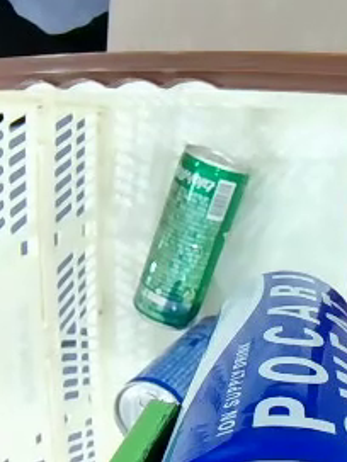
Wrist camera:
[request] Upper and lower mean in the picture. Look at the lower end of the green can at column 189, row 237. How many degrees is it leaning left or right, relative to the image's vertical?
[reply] 18° left
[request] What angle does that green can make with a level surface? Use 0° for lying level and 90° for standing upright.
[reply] 1°
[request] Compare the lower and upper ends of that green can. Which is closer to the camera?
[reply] the upper end
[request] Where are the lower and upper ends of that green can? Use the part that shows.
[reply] column 162, row 322 and column 217, row 151
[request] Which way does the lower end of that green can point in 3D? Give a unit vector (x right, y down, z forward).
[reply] x=-0.28, y=0.91, z=0.31
